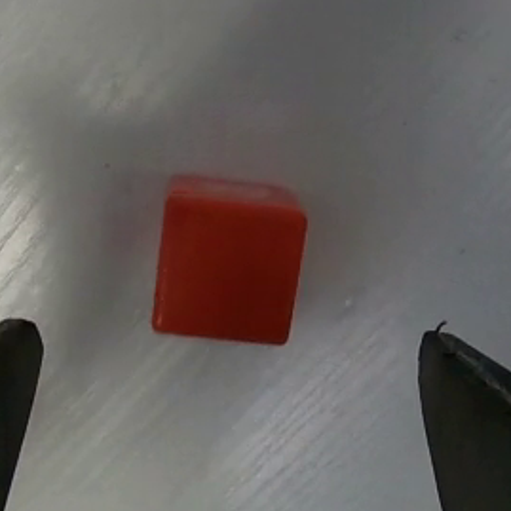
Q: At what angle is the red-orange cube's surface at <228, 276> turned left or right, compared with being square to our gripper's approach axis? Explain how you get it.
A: Normal (right, down, forward): [0.08, 0.28, -0.96]
Fingers: [0.01, -0.77, 0.64]
Result: 6 degrees right.
